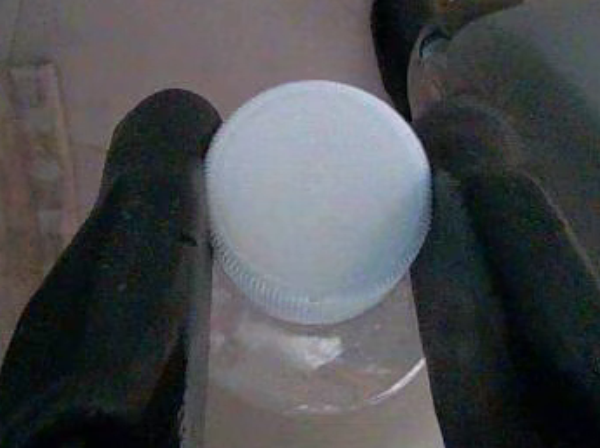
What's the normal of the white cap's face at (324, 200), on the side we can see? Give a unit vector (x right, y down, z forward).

x=0.04, y=-0.10, z=-0.99

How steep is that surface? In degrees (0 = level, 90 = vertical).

27°

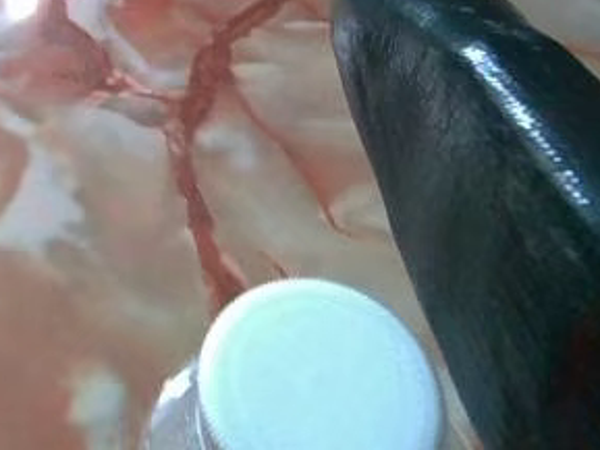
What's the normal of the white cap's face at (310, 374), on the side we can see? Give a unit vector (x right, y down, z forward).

x=0.03, y=-0.59, z=-0.81

